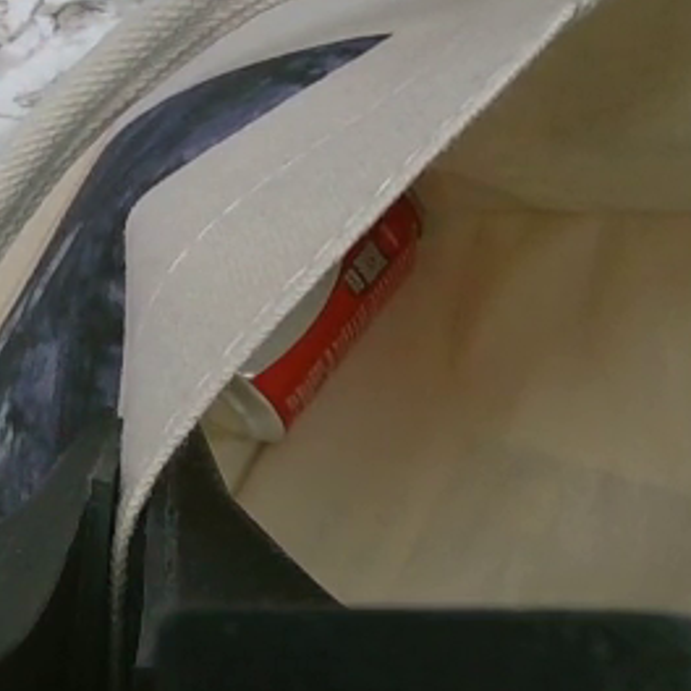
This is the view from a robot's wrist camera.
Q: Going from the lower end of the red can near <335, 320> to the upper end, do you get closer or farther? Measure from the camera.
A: farther
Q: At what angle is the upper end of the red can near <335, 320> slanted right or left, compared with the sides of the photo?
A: 40° right
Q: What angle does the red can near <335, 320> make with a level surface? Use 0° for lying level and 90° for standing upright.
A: 2°
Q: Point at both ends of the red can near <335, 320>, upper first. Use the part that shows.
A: <428, 207> and <243, 430>
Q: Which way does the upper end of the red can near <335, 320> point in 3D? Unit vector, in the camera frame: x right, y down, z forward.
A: [0.59, -0.73, 0.36]
